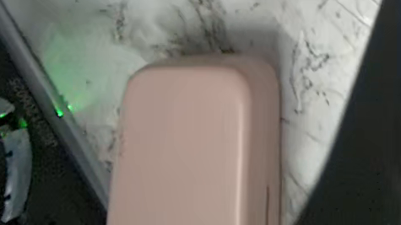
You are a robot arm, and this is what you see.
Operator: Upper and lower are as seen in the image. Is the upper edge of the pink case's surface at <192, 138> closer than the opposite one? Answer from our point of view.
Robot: yes
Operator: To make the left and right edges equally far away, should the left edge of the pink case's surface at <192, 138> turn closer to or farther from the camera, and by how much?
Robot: turn it 37 degrees closer to the camera
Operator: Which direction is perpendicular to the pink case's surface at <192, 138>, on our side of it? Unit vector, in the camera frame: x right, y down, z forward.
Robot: (-0.59, 0.18, -0.79)
